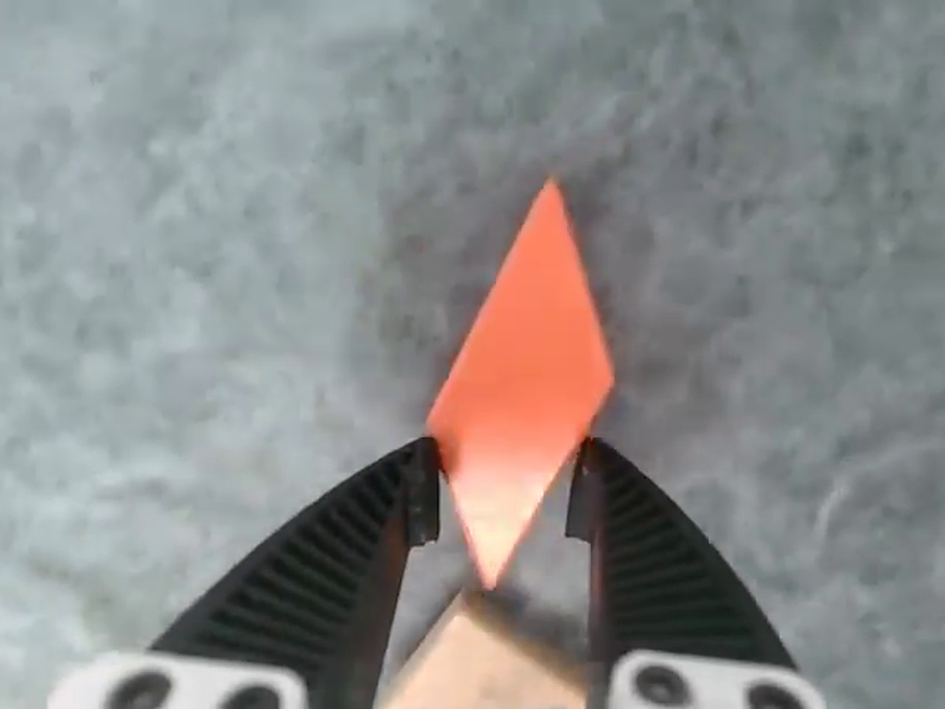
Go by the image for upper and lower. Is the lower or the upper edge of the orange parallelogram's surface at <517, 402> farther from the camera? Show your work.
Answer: Normal (right, down, forward): (-0.24, 0.18, -0.95)
Result: Lower
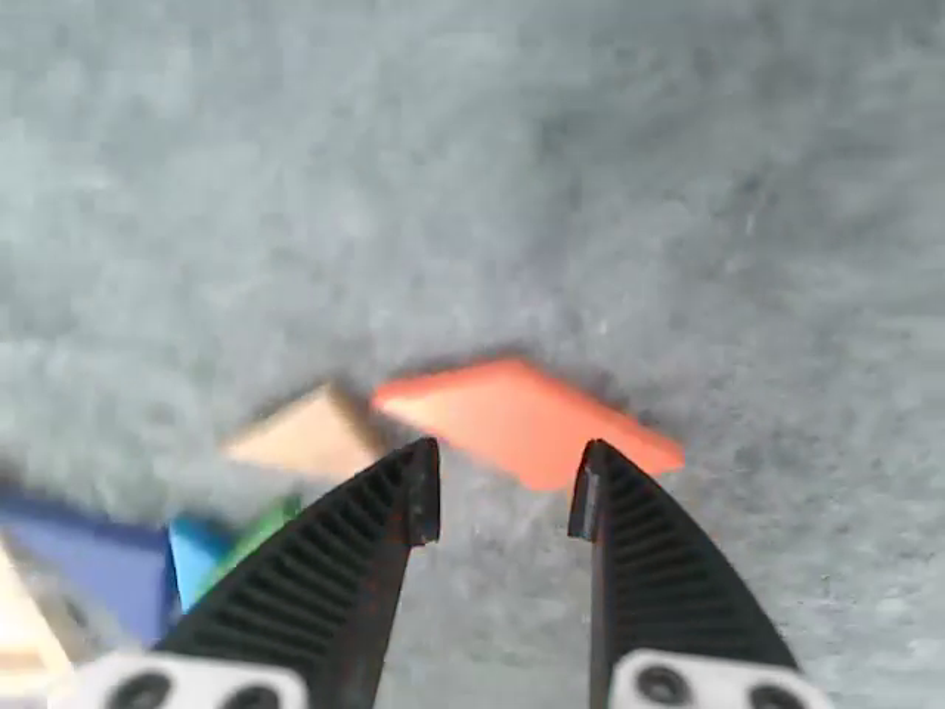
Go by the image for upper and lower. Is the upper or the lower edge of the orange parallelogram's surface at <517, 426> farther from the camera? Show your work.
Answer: Normal (right, down, forward): (-0.06, 0.55, -0.84)
Result: Lower
